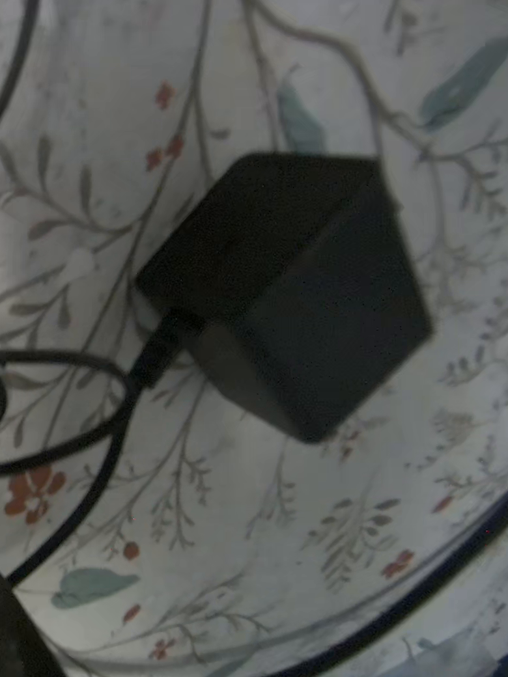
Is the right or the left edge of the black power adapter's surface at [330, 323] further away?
the right edge
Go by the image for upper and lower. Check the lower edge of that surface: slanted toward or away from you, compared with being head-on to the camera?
away from me
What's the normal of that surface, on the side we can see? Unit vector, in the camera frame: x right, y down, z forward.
x=0.75, y=0.38, z=-0.55
